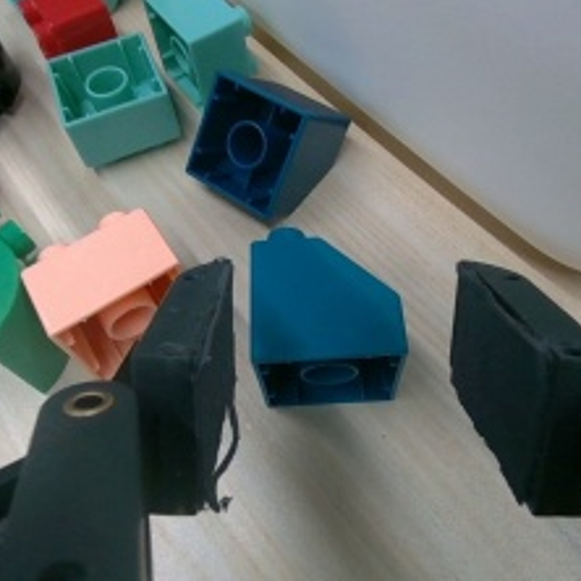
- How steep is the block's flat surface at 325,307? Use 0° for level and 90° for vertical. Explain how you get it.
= Normal (right, down, forward): [-0.10, -0.36, -0.93]
Up: [-0.07, -0.47, -0.88]
Result: 7°
